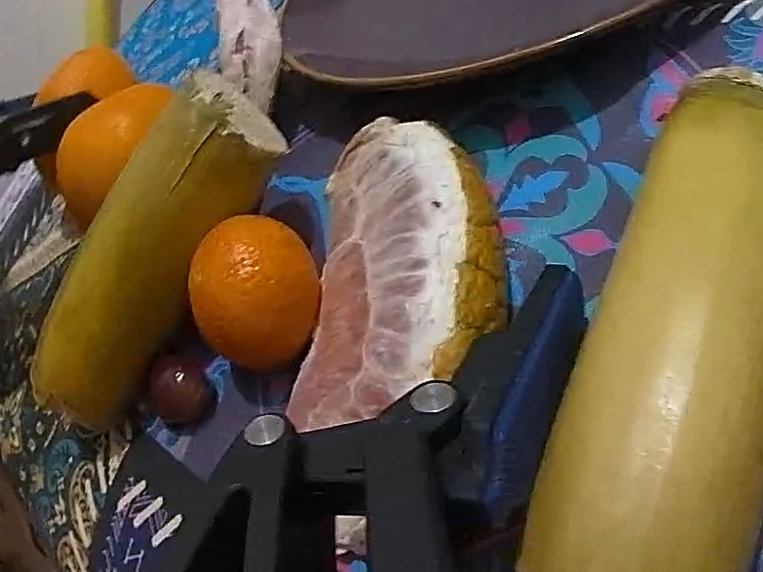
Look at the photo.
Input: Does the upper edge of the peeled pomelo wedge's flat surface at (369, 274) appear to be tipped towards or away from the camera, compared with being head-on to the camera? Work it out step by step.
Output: Normal (right, down, forward): x=-0.70, y=-0.44, z=-0.56
Result: Away from the camera
